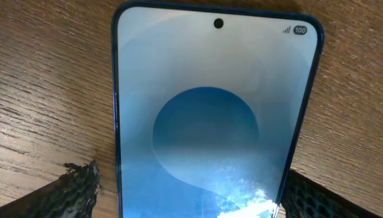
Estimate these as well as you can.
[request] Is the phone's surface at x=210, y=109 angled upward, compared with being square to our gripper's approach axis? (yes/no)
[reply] yes
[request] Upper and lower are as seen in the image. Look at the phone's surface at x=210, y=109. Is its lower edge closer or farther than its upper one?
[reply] farther
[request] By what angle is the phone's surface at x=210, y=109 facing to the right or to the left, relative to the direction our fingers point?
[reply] 0 deg
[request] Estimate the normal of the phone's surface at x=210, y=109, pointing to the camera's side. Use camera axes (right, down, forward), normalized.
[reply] [-0.01, 0.30, -0.95]
